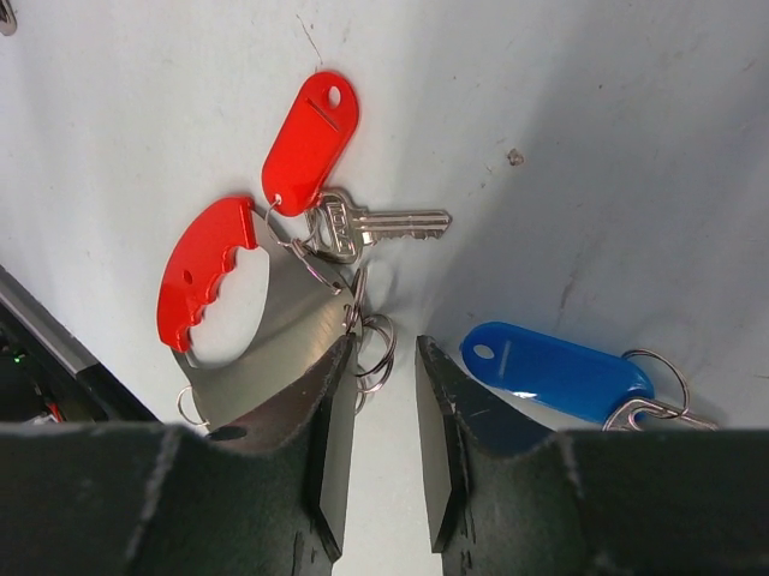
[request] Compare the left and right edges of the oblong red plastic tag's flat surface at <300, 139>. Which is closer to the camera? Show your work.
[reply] Normal (right, down, forward): x=-0.52, y=0.26, z=-0.81
Result: Right.
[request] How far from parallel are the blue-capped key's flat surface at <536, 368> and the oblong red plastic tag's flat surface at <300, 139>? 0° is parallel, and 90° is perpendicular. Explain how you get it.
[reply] Normal (right, down, forward): x=-0.51, y=0.43, z=-0.74
Other normal: x=-0.52, y=0.26, z=-0.81
Result: 10 degrees.
